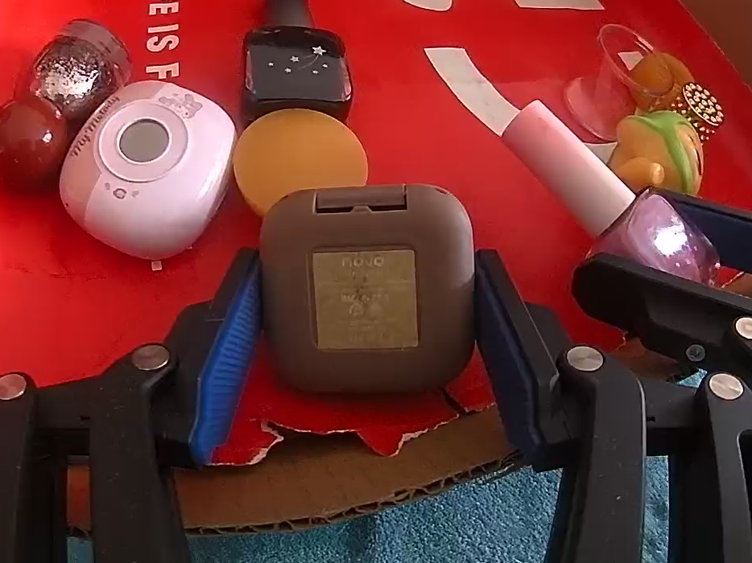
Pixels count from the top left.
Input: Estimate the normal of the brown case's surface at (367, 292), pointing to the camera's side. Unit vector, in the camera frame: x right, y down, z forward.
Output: x=0.06, y=0.01, z=-1.00
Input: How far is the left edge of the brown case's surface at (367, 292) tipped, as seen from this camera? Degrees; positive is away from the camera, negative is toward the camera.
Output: -2
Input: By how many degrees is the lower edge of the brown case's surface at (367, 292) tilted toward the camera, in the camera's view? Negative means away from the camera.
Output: -2
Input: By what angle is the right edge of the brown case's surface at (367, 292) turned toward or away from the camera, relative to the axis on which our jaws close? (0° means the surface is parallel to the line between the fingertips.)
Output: 1° away
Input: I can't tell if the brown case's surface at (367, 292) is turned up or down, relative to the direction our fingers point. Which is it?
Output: up
